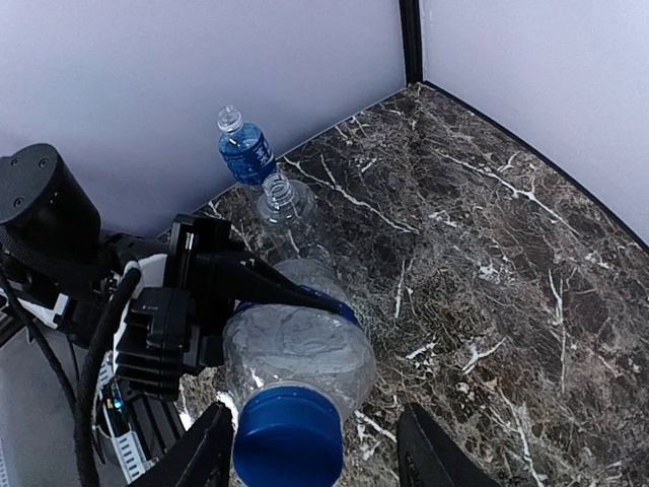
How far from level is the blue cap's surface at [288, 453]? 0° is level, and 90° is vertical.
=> 33 degrees
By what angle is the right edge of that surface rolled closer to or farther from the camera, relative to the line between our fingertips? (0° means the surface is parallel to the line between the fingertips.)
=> 3 degrees farther from the camera
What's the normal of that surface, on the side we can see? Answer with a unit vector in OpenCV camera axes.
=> [0.07, -0.04, -1.00]
